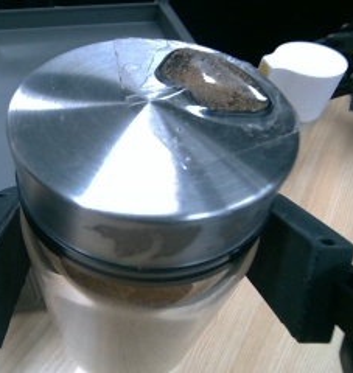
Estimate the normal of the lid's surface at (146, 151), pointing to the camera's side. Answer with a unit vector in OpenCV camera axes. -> (0.18, -0.61, -0.77)
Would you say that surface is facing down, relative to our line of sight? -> no
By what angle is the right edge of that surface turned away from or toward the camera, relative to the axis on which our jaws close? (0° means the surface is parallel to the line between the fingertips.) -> 0 deg
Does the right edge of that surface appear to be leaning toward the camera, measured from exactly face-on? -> no
